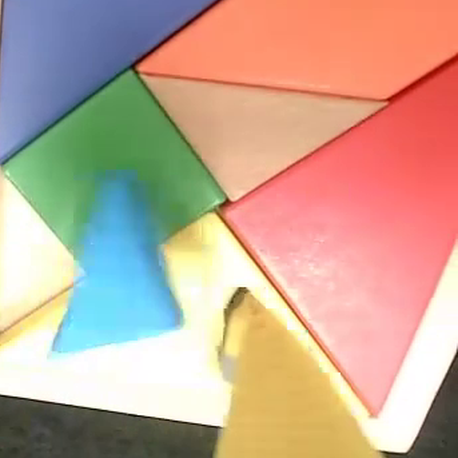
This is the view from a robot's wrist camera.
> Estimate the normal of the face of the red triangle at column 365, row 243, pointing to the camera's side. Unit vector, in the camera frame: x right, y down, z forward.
[0.20, 0.42, -0.89]
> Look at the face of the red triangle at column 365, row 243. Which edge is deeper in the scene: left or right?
Right
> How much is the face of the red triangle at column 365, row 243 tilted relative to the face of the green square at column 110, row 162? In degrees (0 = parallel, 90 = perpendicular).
1 degree
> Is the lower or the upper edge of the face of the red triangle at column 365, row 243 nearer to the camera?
Upper
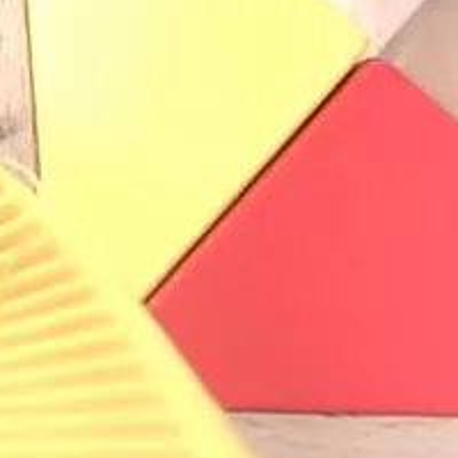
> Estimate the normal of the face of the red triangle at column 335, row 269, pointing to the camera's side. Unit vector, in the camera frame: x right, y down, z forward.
[0.45, -0.05, -0.89]
